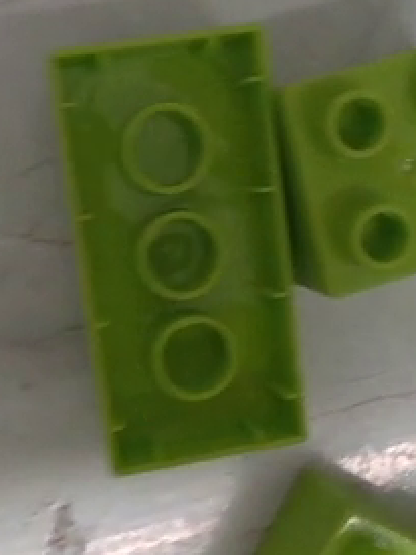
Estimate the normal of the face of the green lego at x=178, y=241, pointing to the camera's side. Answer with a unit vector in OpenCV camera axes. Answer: (0.18, 0.11, -0.98)
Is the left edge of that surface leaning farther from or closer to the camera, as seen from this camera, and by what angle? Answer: 9° closer
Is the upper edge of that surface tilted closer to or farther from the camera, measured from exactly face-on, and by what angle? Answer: 4° closer
